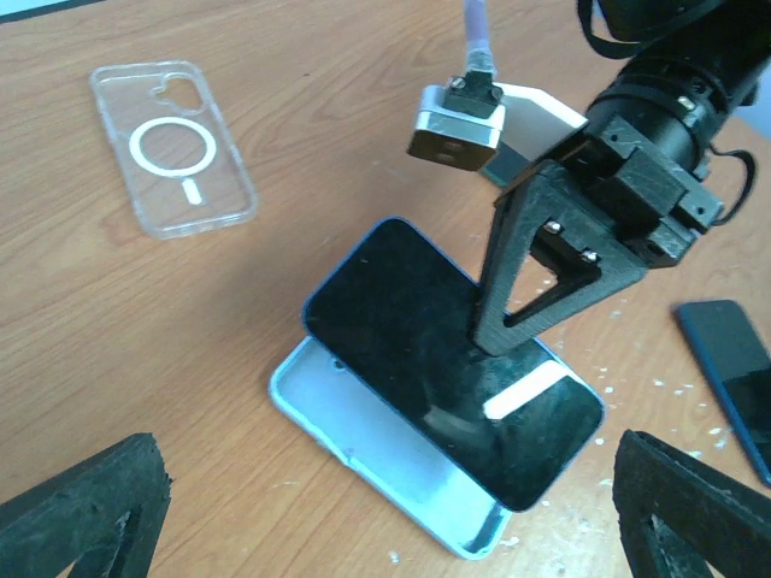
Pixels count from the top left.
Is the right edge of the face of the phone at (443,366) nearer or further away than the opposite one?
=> further away
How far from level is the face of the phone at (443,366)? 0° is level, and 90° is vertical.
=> 23 degrees
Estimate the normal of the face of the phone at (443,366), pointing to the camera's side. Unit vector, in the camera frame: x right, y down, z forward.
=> x=0.10, y=-0.17, z=-0.98
